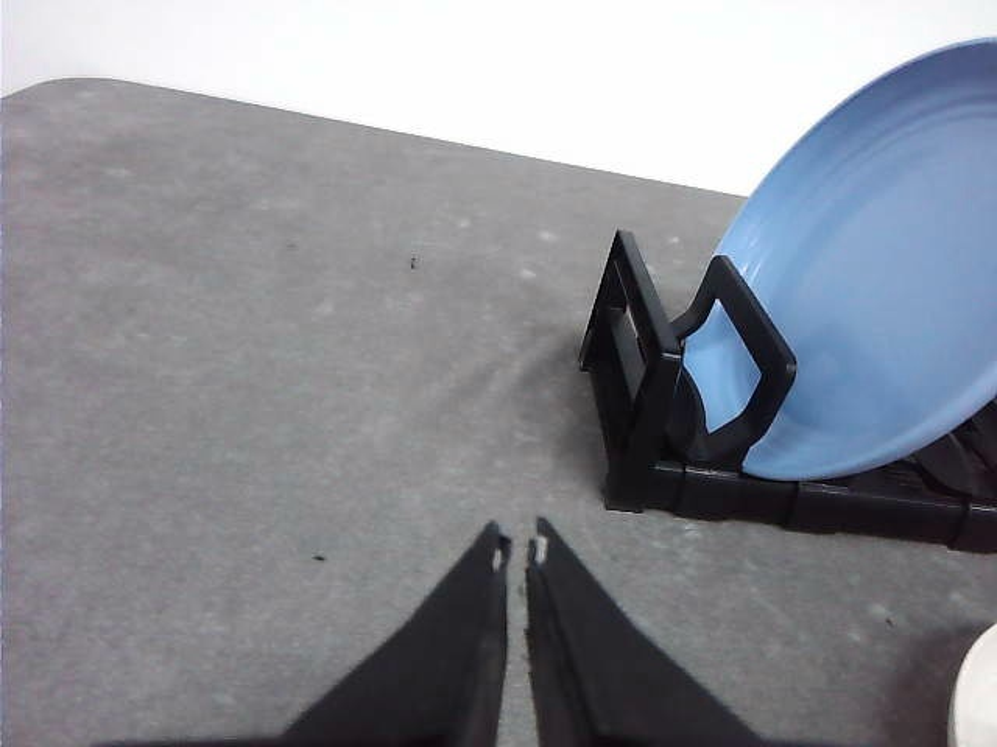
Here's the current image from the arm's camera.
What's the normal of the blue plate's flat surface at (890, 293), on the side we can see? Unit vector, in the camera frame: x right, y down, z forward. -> x=-0.88, y=-0.39, z=-0.27
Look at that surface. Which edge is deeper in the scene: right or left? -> the left edge
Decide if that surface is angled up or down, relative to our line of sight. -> up
